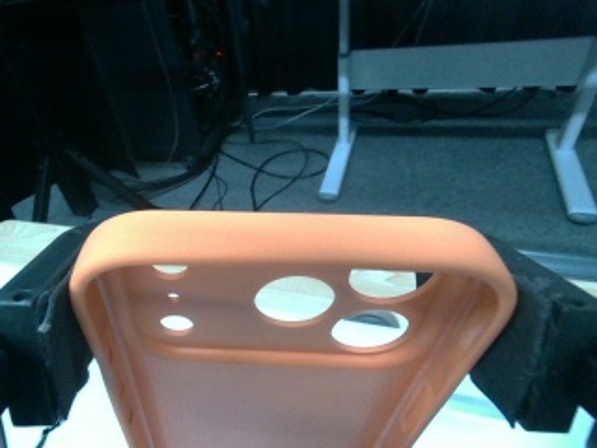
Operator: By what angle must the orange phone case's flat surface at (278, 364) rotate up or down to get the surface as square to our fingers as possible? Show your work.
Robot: Normal (right, down, forward): (0.07, 0.56, -0.82)
Fingers: (-0.17, -0.31, 0.94)
Result: turn it 16 degrees up
